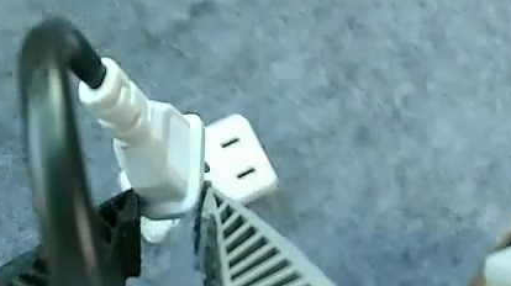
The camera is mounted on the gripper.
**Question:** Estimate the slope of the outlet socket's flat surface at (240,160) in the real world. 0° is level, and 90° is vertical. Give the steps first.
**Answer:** Normal (right, down, forward): (0.15, -0.13, -0.98)
Up: (0.18, -0.15, -0.97)
Result: 2°.

